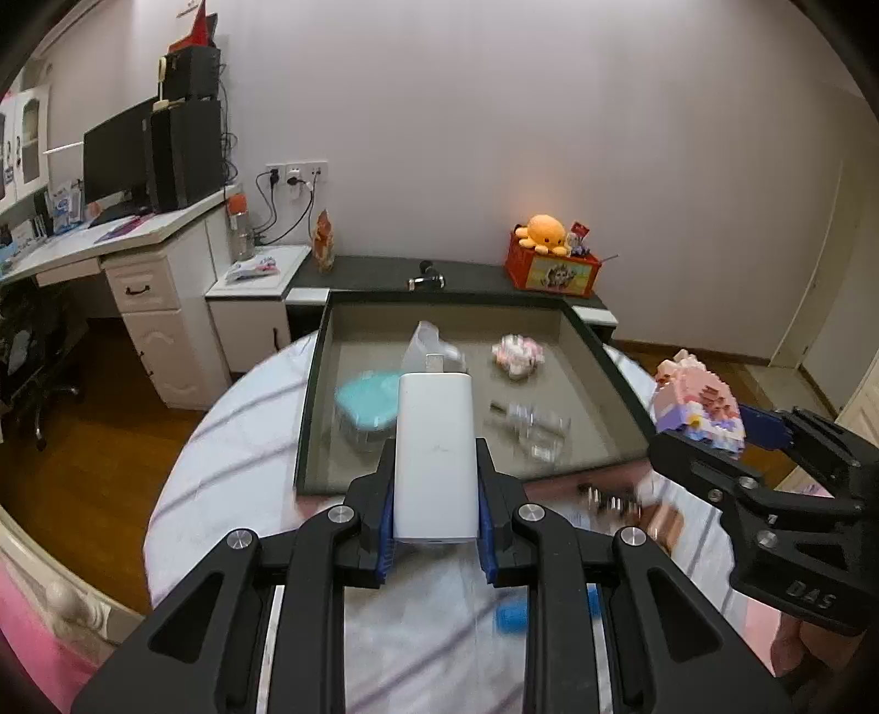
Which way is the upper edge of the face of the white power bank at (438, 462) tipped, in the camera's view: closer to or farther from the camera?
Farther from the camera

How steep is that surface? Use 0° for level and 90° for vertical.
19°

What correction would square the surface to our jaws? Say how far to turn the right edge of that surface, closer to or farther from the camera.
0°

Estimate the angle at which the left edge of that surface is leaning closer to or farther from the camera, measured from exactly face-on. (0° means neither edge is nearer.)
Closer to the camera by 2°

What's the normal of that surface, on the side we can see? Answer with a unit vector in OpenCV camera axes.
[0.03, -0.52, -0.85]

